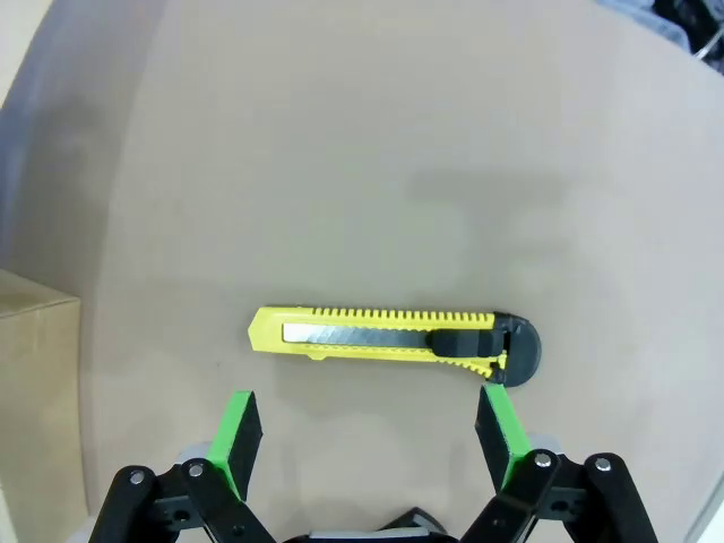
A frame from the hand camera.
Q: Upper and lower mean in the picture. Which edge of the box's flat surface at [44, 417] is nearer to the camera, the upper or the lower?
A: The upper edge.
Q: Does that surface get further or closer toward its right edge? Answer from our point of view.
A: Further.
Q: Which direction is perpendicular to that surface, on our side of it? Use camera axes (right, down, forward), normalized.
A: (0.97, 0.23, -0.03)
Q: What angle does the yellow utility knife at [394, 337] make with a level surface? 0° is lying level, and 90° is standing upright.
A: 2 degrees.
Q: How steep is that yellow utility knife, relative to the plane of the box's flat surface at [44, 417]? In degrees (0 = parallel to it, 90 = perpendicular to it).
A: 81 degrees.
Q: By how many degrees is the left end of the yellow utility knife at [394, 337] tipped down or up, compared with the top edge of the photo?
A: Up by 4 degrees.
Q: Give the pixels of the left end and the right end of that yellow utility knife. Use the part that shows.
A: [249, 324] and [541, 346]
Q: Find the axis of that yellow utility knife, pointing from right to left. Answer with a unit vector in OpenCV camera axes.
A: (-1.00, -0.07, 0.06)
